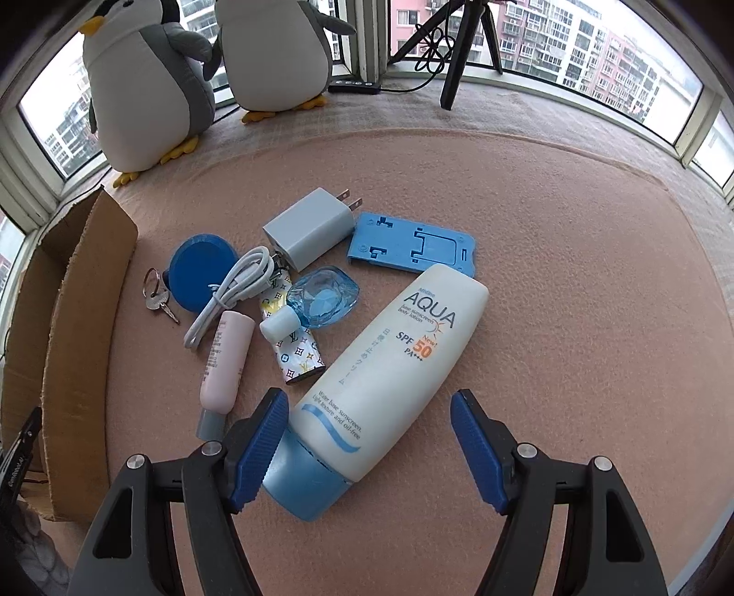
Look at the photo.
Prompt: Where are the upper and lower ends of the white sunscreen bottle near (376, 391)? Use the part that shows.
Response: (466, 272) and (278, 502)

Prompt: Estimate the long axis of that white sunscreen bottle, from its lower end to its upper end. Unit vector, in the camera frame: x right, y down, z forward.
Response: [0.63, -0.69, 0.37]

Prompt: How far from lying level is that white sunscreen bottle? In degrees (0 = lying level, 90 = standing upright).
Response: 3°

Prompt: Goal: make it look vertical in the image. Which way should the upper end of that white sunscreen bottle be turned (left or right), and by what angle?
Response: turn it 39° left

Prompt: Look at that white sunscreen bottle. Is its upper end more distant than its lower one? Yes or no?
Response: yes

